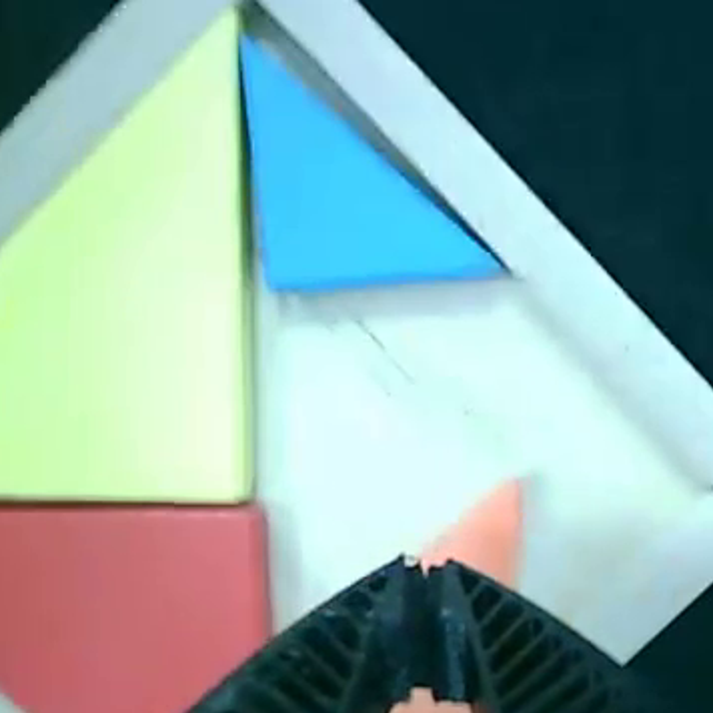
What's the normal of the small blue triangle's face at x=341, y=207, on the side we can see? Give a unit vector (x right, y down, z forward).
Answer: (-0.07, 0.00, -1.00)
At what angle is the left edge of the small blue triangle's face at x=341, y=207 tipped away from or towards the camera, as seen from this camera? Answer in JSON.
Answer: {"direction": "away", "degrees": 5}
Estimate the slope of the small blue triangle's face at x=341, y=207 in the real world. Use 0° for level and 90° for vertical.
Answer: 3°
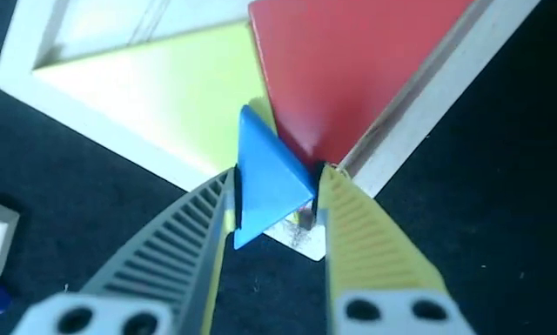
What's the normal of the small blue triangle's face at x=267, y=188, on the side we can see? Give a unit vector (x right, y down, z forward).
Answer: (-0.27, 0.34, -0.90)
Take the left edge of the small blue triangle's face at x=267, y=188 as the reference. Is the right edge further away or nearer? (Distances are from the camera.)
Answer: nearer
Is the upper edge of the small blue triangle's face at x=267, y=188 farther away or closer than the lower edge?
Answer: closer
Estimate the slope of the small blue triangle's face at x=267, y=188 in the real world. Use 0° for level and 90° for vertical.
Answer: 15°
